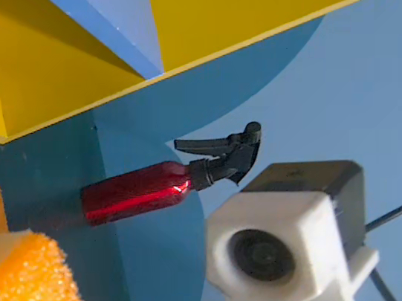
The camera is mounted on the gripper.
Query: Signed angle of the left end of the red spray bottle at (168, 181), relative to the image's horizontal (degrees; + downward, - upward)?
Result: 20
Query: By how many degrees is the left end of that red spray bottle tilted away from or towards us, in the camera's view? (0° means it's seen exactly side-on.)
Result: 13° away.
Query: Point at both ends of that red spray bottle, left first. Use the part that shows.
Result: (83, 213) and (267, 145)
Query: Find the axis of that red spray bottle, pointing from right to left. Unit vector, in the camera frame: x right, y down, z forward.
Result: (-0.93, 0.34, 0.15)
